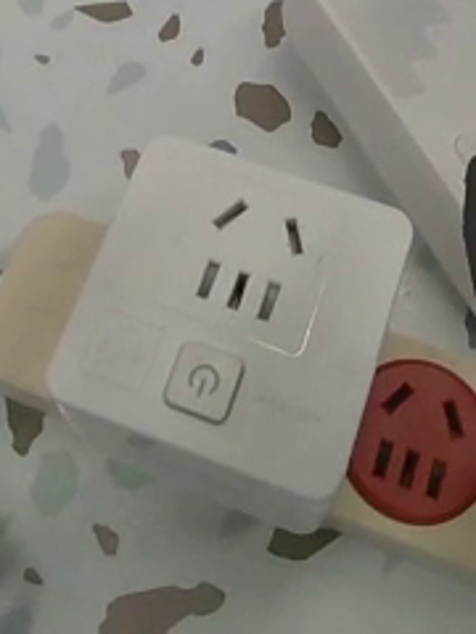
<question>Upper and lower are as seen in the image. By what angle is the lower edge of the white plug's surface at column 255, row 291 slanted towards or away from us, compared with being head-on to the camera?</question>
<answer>Towards us by 16 deg</answer>
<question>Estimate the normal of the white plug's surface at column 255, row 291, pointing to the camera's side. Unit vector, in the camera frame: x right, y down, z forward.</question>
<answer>[-0.01, -0.25, -0.97]</answer>
